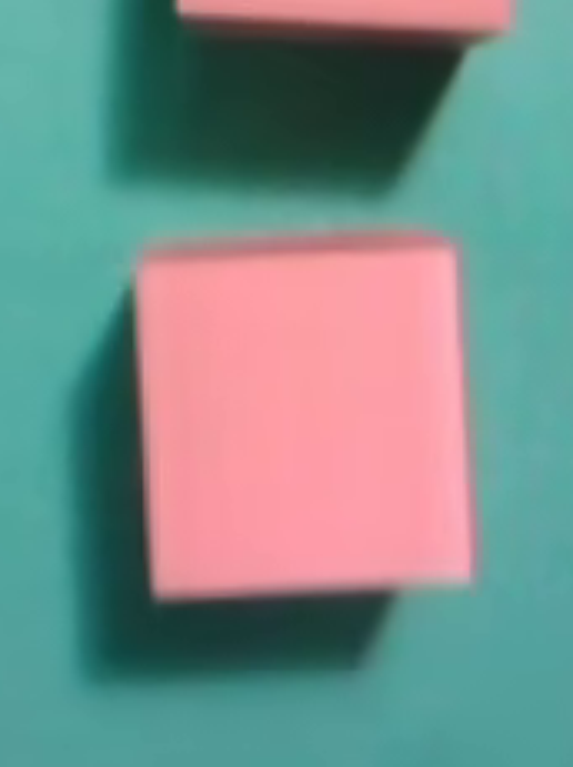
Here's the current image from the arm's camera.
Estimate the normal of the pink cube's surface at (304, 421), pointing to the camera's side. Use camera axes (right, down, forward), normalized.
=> (-0.02, 0.17, -0.99)
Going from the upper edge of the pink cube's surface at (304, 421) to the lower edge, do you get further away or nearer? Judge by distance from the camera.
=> further away
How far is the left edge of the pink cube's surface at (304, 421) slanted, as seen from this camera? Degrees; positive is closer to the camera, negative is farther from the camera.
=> -1
